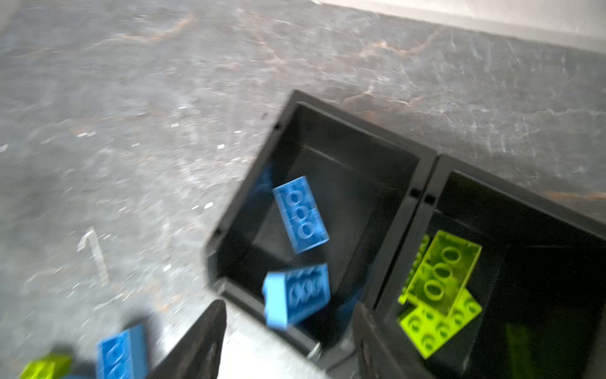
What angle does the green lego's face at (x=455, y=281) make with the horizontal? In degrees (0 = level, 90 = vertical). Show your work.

Normal (right, down, forward): x=-0.39, y=-0.51, z=-0.77
Up: x=-0.06, y=-0.22, z=-0.97
Result: 28°

